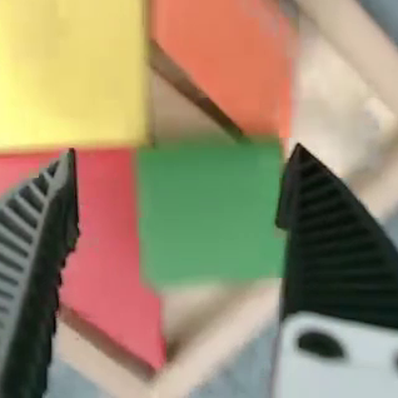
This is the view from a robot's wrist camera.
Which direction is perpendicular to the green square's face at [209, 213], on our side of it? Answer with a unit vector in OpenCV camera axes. [0.14, 0.44, -0.89]
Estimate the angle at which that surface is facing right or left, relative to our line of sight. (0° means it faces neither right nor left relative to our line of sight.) Right by 10 degrees
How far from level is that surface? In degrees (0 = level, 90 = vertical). 2 degrees
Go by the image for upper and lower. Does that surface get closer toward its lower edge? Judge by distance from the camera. No
